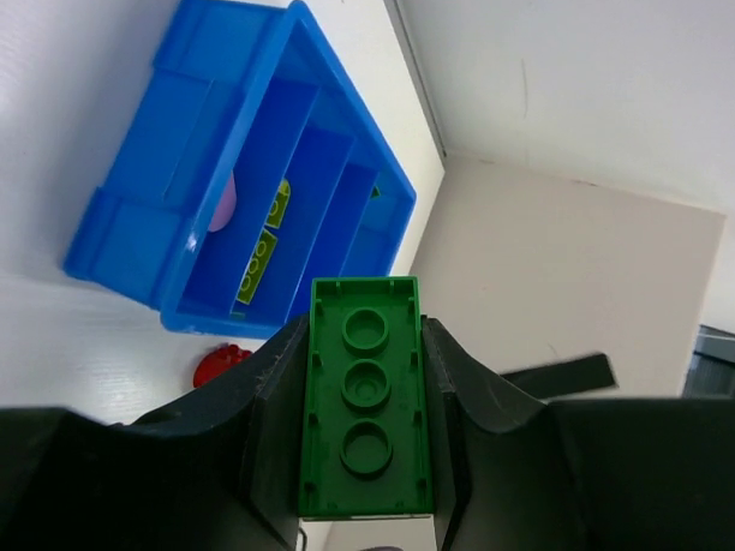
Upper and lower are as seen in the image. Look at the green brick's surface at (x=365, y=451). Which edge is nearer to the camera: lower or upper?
lower
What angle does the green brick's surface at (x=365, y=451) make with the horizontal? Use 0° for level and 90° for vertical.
87 degrees
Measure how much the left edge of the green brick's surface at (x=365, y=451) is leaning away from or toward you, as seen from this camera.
3 degrees away
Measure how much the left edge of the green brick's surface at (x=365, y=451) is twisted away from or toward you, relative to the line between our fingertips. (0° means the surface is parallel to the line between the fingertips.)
1 degree away
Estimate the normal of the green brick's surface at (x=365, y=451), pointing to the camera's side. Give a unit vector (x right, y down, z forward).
x=-0.05, y=-0.56, z=-0.82
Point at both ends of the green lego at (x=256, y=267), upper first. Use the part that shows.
(x=271, y=232) and (x=241, y=302)
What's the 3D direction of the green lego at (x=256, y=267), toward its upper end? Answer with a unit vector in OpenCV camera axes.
x=0.35, y=-0.93, z=0.12
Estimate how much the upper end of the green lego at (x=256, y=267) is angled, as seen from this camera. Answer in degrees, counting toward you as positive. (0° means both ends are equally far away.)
-3
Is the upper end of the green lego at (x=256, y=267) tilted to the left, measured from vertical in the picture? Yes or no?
no
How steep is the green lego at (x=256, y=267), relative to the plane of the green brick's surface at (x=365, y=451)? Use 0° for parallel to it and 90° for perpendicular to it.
24 degrees
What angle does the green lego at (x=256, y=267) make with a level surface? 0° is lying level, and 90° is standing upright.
0 degrees
